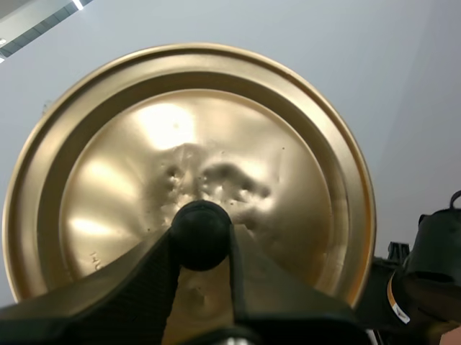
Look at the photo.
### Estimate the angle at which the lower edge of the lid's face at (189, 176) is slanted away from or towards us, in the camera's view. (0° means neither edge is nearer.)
4° towards

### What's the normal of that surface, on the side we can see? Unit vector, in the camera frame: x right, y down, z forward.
(0.05, -0.09, -1.00)

